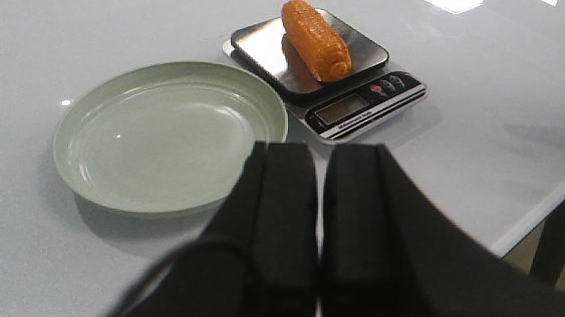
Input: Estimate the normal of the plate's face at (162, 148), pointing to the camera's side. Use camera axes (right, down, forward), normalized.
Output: (0.03, -0.71, -0.71)
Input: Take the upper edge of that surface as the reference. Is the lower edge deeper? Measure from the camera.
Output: No.
